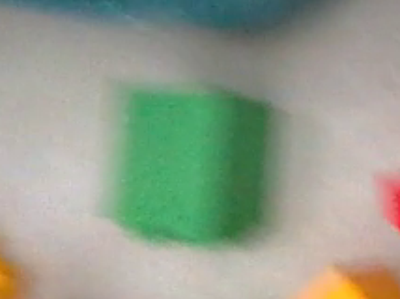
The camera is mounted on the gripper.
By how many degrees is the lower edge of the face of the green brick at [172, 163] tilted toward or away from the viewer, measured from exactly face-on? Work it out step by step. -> Normal (right, down, forward): x=-0.55, y=-0.09, z=-0.83
Result: 5° toward the viewer.
